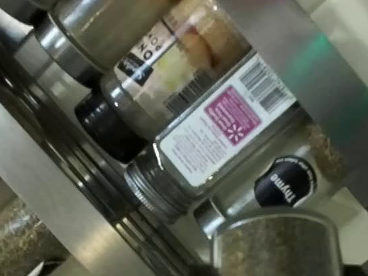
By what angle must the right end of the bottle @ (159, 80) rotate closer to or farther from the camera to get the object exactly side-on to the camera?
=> turn it farther from the camera by 6 deg
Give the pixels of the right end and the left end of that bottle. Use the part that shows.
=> (225, 13) and (96, 142)
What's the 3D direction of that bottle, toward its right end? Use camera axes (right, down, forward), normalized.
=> (0.73, -0.67, -0.14)
